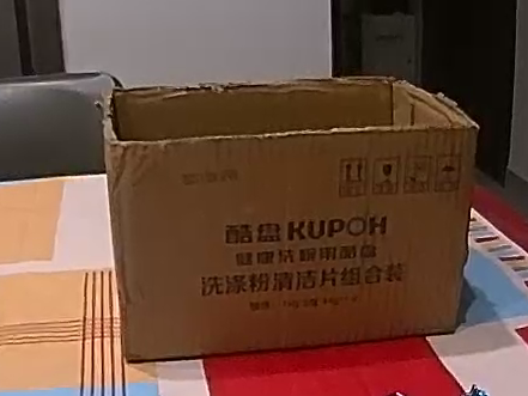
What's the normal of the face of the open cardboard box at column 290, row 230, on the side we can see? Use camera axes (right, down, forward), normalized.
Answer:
(0.18, 0.37, -0.91)
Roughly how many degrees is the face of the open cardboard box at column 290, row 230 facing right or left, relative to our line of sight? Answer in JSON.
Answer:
{"direction": "right", "degrees": 13}
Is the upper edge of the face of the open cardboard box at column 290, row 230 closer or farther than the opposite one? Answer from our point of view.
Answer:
Closer
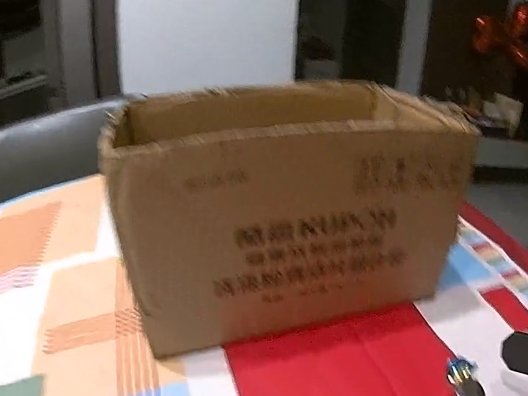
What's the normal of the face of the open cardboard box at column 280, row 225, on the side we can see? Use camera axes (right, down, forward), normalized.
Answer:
(0.24, 0.44, -0.87)
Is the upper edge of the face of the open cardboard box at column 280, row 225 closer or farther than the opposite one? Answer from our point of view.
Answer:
Closer
